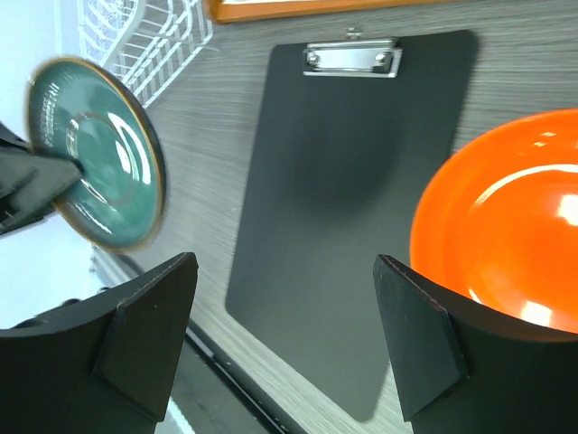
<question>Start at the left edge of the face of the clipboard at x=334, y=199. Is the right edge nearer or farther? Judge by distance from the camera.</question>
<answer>Nearer.</answer>
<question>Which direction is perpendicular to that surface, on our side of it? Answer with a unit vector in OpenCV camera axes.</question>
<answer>[-0.72, 0.01, -0.69]</answer>
